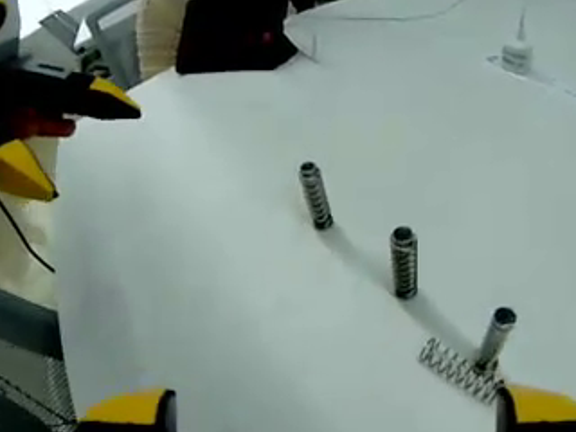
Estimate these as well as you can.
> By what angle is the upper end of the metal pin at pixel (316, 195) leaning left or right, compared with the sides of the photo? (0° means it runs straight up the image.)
16° left.
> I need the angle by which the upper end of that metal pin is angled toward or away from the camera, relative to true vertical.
1° toward.
